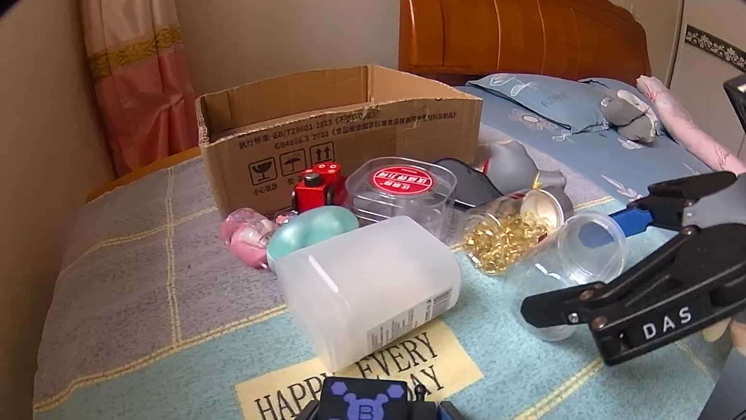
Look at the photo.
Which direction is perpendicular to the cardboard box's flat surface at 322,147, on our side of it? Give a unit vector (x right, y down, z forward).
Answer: [0.46, 0.47, -0.75]
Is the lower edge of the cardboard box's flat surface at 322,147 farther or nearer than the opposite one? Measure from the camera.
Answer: farther
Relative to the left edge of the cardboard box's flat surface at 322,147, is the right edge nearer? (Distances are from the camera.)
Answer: no
